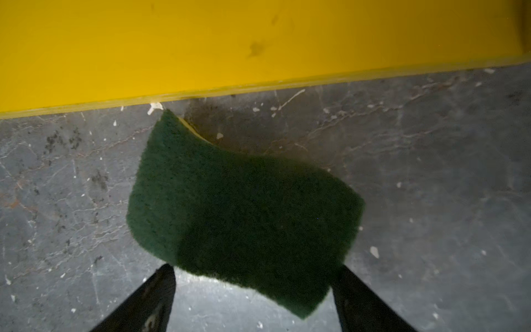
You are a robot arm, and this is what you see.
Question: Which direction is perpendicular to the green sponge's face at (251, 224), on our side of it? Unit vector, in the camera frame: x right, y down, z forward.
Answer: x=-0.08, y=0.06, z=-0.99

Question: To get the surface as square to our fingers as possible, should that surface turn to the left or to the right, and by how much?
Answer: Turn it right by 9 degrees.

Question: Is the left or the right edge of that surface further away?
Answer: Left.

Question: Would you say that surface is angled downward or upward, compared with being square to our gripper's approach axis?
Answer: Up.

